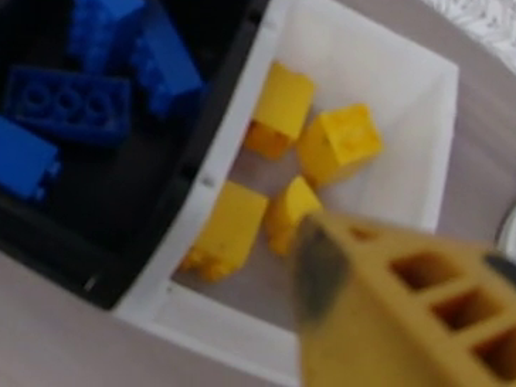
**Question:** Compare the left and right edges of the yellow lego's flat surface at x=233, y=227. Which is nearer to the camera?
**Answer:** the left edge

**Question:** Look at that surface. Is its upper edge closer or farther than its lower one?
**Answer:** farther

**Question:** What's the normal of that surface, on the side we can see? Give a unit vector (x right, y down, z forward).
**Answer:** [0.42, -0.28, -0.87]

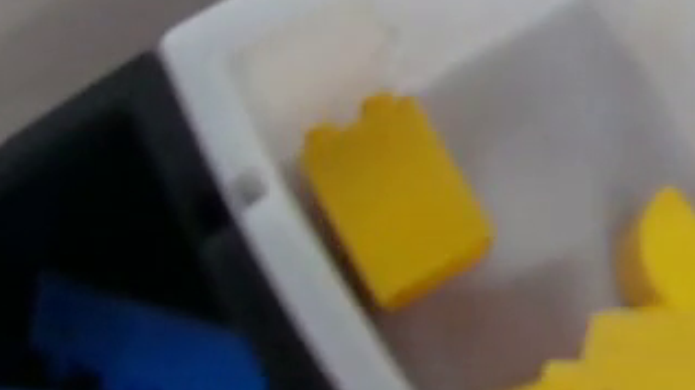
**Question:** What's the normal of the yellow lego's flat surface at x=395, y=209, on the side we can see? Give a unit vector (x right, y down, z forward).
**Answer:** [-0.15, -0.22, -0.96]

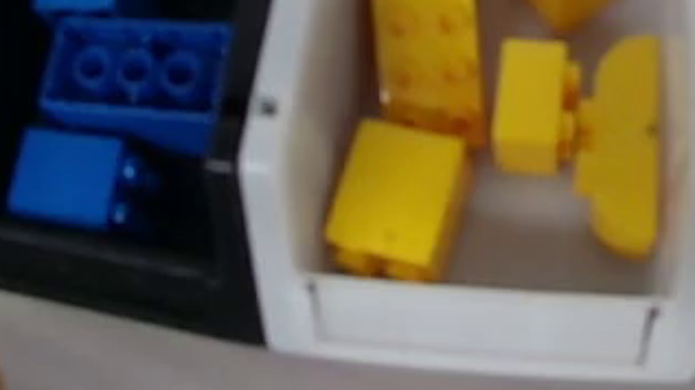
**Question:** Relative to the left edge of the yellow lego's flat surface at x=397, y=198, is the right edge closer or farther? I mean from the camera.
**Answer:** closer

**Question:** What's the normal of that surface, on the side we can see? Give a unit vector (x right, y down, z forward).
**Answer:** [-0.19, -0.27, -0.94]

